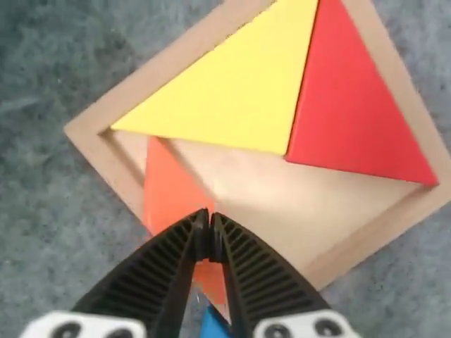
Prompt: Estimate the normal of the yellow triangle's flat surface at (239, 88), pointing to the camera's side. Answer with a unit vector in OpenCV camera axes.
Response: (0.11, 0.25, -0.96)

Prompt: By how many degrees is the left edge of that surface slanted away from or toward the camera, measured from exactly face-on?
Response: toward by 9°

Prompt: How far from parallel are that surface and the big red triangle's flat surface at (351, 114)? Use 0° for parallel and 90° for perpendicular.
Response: 2°

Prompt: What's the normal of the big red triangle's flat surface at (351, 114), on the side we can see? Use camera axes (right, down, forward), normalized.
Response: (0.12, 0.22, -0.97)

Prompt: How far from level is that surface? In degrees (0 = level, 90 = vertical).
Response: 0°

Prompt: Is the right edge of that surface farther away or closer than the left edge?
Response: farther away

